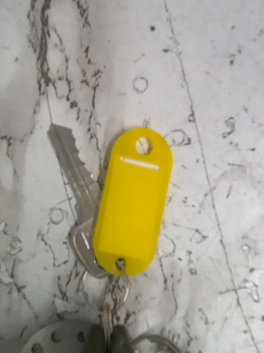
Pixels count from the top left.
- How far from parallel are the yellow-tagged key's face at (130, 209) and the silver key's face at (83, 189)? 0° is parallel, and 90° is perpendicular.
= 3 degrees
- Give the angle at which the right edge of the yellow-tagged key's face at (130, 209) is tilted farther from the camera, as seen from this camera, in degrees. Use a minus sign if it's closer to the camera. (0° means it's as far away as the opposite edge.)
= 5
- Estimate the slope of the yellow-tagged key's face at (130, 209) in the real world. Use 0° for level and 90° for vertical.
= 2 degrees
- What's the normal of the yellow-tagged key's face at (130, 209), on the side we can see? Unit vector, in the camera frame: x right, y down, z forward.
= x=0.09, y=-0.02, z=-1.00
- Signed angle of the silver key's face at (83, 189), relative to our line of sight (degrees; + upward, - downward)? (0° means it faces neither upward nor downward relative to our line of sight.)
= 2
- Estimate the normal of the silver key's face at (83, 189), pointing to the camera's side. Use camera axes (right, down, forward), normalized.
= x=0.12, y=-0.07, z=-0.99
